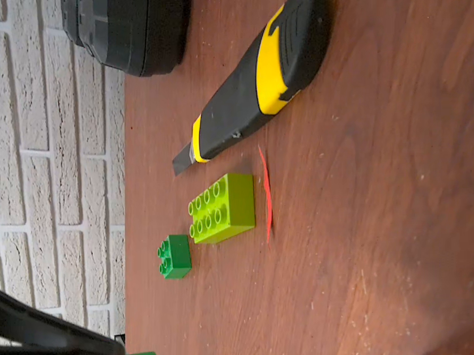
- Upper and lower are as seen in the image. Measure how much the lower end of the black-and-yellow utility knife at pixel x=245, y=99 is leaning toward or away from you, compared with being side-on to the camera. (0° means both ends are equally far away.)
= Away from me by 54°.
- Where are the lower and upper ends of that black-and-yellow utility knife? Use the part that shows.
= x=173, y=172 and x=332, y=10
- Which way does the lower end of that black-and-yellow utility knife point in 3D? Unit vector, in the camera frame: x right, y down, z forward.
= (-0.48, 0.28, 0.83)
